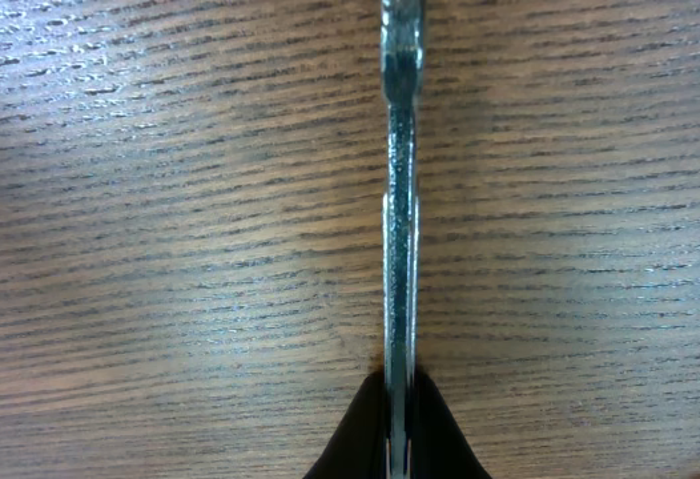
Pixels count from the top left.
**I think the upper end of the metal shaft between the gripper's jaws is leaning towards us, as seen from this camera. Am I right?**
yes

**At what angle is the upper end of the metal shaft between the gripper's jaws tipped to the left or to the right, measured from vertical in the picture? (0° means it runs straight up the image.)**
0 deg

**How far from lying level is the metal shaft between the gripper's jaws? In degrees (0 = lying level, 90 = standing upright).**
2 deg

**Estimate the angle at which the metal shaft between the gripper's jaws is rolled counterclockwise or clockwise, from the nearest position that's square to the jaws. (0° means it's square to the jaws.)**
0 deg

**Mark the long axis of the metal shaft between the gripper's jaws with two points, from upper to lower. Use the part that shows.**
(x=401, y=0) and (x=399, y=478)

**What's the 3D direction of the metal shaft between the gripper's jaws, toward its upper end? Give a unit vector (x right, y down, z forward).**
x=-0.05, y=-0.90, z=-0.43

